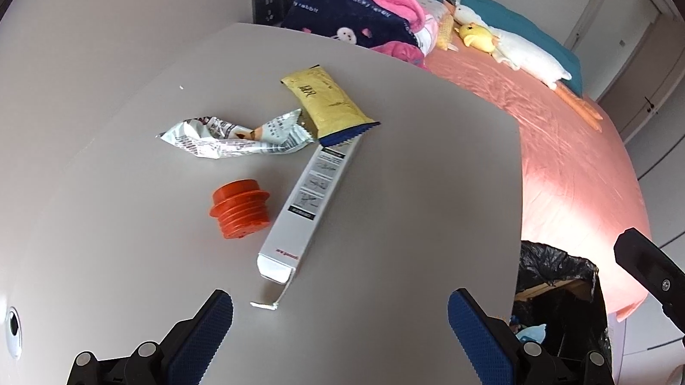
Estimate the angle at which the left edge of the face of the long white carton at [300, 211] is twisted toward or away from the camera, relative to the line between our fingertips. 6 degrees toward
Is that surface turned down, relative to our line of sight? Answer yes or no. no
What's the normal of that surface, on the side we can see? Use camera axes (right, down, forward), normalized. x=0.12, y=-0.52, z=-0.85
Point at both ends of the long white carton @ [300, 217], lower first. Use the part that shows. [256, 307] and [347, 129]
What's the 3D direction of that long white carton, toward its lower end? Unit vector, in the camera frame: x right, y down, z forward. x=-0.36, y=0.78, z=-0.51
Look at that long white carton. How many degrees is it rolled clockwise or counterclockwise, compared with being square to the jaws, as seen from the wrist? 27 degrees clockwise
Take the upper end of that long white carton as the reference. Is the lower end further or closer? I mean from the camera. closer
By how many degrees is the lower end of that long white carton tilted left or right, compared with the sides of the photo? 27 degrees left
